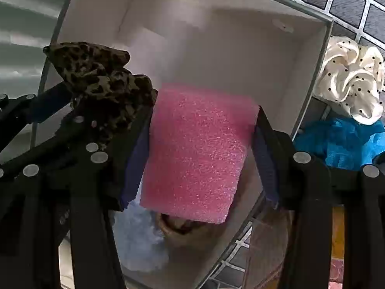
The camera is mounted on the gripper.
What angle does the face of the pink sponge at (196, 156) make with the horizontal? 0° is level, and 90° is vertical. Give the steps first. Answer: Normal (right, down, forward): (-0.06, 0.26, -0.96)
Up: (-0.28, 0.29, -0.91)
Result: 13°
